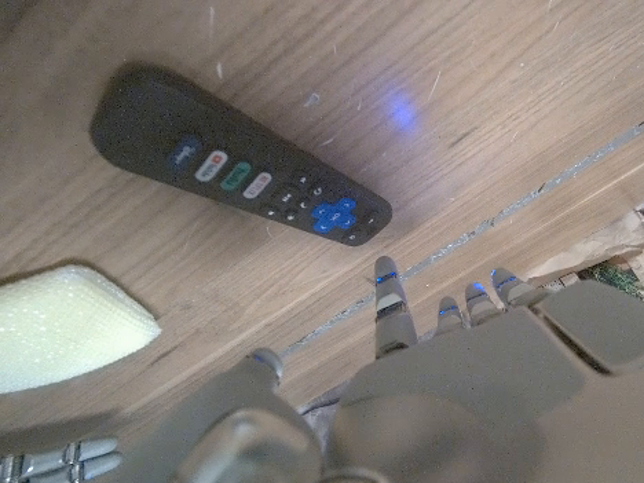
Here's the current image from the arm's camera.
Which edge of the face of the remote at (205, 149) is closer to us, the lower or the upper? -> The upper edge.
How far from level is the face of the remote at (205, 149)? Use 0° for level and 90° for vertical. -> 8°.
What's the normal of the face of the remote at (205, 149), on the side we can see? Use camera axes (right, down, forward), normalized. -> x=0.20, y=0.73, z=-0.66
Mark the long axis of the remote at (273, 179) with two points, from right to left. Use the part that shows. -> (387, 227) and (98, 104)
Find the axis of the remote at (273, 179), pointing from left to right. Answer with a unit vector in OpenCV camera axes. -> x=0.81, y=0.23, z=0.55
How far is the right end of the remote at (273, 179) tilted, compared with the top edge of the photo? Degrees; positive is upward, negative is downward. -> -23
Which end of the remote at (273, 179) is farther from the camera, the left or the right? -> The right end.
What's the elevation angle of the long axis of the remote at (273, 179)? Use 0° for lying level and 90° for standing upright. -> 5°.
